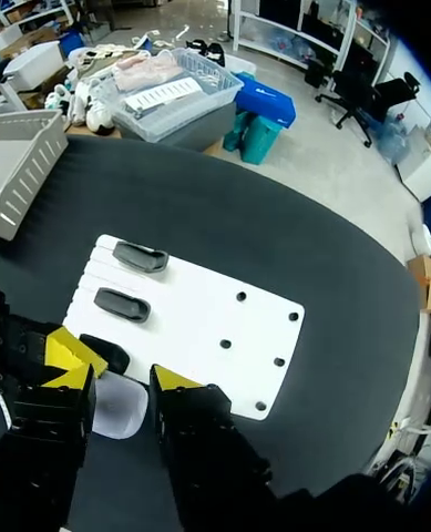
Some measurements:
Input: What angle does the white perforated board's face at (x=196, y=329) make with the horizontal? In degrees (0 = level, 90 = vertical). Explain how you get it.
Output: Normal (right, down, forward): x=0.19, y=-0.26, z=-0.95
Up: x=0.19, y=-0.26, z=-0.95
Result: 0°
